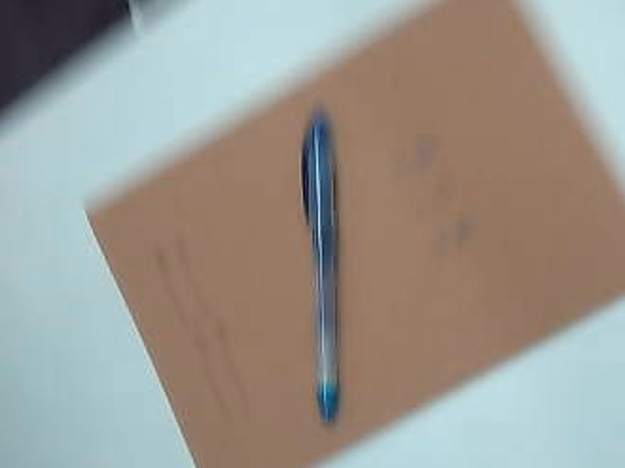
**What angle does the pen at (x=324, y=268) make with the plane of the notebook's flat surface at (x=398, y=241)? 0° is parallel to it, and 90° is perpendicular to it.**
2 degrees

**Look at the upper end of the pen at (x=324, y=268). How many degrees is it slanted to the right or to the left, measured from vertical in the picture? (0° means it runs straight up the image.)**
3 degrees to the left

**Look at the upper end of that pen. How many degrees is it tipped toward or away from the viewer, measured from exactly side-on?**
6 degrees away from the viewer

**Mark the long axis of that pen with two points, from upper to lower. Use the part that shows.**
(x=317, y=112) and (x=331, y=423)

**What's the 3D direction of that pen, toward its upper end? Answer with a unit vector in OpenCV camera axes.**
[-0.04, -0.99, 0.14]

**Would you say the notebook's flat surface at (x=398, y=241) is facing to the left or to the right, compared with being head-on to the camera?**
to the left

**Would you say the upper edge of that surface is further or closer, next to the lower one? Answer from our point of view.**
further

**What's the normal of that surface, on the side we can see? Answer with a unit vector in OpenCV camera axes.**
[-0.31, -0.17, -0.94]

